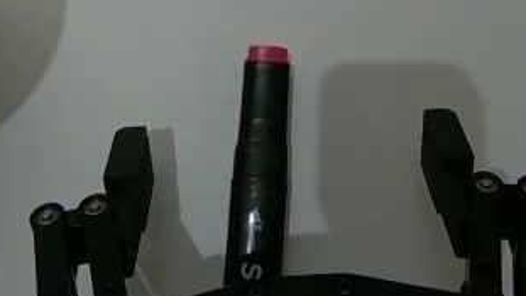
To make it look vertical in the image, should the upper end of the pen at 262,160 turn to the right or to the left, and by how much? turn it 4° left
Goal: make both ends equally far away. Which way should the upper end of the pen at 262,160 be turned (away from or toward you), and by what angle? turn it 3° toward me
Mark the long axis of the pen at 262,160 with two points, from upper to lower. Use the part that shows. 269,45 and 254,287
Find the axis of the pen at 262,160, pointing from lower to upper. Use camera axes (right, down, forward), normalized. x=0.06, y=-1.00, z=0.07
